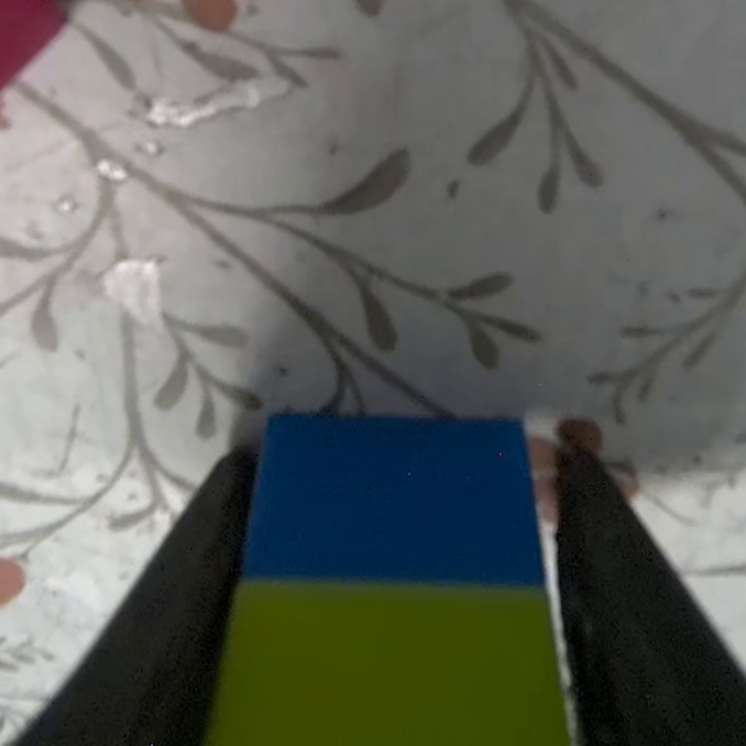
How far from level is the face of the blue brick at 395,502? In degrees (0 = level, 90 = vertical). 85 deg
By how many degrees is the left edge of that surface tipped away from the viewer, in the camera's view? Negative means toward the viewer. -2
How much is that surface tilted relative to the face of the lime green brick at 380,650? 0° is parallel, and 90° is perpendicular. 3 deg
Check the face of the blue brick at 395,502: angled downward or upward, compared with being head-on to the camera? Upward
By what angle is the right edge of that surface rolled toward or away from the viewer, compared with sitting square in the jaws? 2 deg away from the viewer
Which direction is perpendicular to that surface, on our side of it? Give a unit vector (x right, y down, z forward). x=0.01, y=-0.63, z=-0.78
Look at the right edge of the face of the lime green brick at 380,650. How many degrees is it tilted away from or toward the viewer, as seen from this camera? 0 deg
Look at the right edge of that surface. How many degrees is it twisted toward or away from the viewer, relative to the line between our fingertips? 1 deg away from the viewer
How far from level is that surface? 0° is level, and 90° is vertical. 82 deg
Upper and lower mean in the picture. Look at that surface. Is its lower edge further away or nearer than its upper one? Nearer
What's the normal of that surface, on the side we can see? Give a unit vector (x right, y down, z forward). x=-0.01, y=-0.59, z=-0.81
